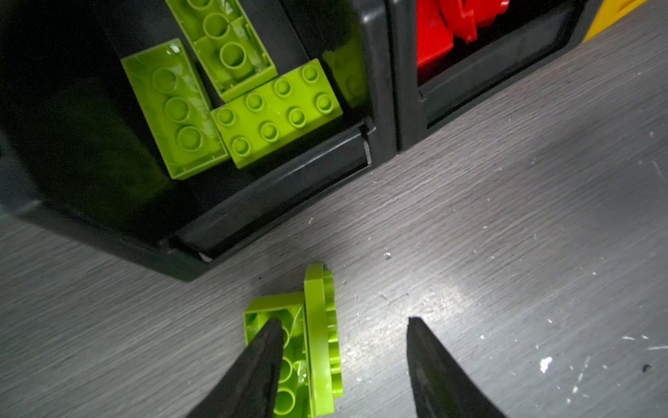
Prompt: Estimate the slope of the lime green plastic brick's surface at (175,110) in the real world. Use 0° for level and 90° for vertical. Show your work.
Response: Normal (right, down, forward): [0.12, 0.02, -0.99]
Up: [0.06, 0.03, -1.00]
Result: 4°

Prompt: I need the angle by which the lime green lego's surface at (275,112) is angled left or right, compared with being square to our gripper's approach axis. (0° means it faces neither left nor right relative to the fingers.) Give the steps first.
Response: Normal (right, down, forward): [0.06, 0.04, -1.00]
Fingers: [0.02, -0.48, 0.88]
Result: 6° right

